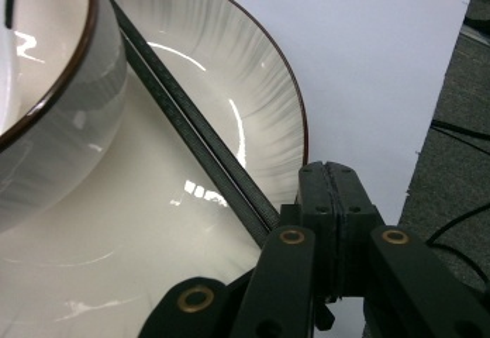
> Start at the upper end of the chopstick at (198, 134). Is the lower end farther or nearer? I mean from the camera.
nearer
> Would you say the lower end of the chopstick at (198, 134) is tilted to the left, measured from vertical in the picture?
no
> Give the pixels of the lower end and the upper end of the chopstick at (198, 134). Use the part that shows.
(273, 237) and (104, 4)
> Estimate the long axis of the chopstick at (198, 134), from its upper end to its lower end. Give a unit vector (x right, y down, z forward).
x=0.57, y=0.77, z=-0.28
